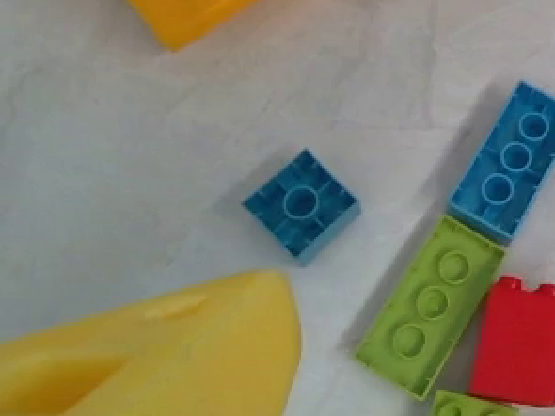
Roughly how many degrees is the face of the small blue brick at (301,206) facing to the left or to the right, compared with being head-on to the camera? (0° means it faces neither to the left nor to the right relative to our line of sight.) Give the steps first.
Normal (right, down, forward): x=-0.05, y=-0.15, z=-0.99
Result: 1 degree to the left.
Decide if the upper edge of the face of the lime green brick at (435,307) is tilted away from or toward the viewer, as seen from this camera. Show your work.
Normal (right, down, forward): x=-0.21, y=-0.30, z=-0.93
Result: Away from the viewer.
